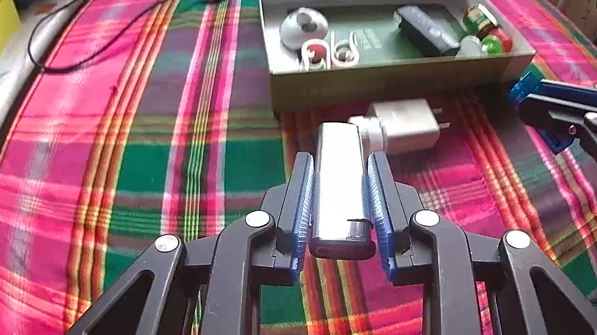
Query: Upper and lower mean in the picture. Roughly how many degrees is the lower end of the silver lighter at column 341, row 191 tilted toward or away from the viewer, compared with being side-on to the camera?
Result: toward the viewer by 48 degrees
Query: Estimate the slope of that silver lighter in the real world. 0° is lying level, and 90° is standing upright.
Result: 20 degrees
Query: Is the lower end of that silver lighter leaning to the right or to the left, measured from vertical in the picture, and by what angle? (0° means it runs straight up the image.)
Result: to the right by 2 degrees
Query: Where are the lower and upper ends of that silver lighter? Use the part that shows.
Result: column 343, row 260 and column 339, row 121
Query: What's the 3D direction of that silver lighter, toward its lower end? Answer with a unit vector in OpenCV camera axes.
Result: [-0.10, 0.64, -0.76]
